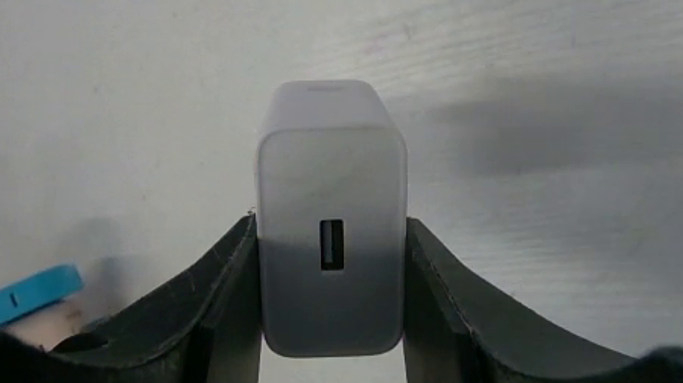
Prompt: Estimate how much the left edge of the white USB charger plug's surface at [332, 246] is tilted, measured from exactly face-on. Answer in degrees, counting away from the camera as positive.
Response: -2

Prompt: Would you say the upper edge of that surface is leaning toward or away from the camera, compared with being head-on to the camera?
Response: toward

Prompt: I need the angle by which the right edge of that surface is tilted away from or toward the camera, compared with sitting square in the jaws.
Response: away by 2°

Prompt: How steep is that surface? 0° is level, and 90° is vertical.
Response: 40°

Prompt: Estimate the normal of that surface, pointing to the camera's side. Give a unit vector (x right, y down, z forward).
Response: [0.04, 0.27, -0.96]

